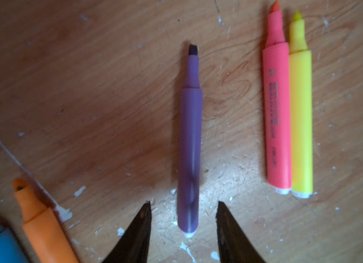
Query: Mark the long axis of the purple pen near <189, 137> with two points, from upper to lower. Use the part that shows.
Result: <192, 44> and <186, 237>
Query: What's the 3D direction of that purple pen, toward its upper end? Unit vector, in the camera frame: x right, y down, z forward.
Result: (0.03, -0.99, -0.13)
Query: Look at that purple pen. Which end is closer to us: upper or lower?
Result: the upper end
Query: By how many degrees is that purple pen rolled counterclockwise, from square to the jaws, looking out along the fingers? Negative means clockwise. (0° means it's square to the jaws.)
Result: -2
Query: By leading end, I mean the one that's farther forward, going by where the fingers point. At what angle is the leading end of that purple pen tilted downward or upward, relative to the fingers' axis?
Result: upward by 69°
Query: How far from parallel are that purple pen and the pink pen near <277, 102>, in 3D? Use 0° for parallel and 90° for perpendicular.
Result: 9°
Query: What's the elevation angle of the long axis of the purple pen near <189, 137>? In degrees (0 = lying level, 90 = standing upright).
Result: 2°
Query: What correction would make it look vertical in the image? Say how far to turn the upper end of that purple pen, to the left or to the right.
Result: turn it to the left by 2°
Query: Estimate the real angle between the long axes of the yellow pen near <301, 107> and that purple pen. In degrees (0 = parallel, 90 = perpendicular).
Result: 9°
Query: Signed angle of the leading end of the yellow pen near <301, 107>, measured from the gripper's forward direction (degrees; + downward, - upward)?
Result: -70
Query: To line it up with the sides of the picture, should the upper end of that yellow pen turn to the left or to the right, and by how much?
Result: turn it to the right by 2°
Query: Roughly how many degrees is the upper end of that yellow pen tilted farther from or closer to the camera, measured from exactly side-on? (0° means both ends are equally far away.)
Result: closer to the camera by 6°
